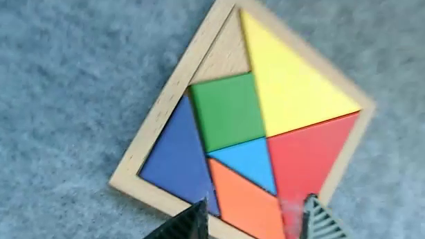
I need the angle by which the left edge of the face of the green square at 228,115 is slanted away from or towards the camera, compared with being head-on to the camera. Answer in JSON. {"direction": "towards", "degrees": 21}
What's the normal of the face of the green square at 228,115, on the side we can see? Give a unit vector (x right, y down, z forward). x=0.31, y=-0.06, z=-0.95
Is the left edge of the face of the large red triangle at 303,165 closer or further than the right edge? Closer.
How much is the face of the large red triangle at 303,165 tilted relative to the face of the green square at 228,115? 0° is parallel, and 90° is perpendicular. 2 degrees.
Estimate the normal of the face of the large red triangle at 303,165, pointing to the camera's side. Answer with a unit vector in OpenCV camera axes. x=0.33, y=-0.06, z=-0.94
